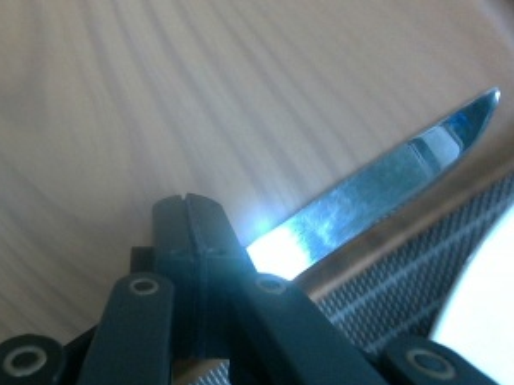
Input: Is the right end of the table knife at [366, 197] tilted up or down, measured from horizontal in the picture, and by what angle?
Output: up by 35°
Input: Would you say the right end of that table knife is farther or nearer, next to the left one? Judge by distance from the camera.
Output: farther
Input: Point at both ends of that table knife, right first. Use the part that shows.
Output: [509, 99] and [261, 271]
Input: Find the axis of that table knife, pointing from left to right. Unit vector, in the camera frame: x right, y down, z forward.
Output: (0.79, -0.56, 0.26)
